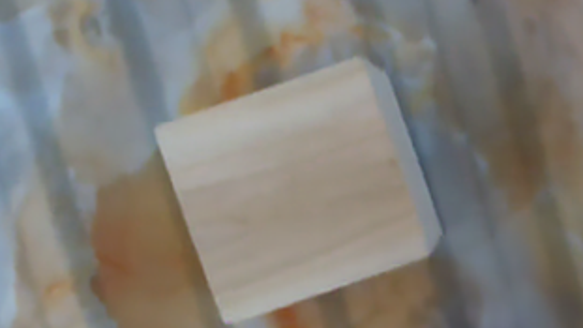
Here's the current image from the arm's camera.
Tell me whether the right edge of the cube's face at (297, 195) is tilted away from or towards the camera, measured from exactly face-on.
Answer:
Towards
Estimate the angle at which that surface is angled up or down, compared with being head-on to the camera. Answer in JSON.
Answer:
{"direction": "down", "degrees": 4}
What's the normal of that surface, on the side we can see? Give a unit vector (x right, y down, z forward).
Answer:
x=-0.27, y=0.03, z=-0.96
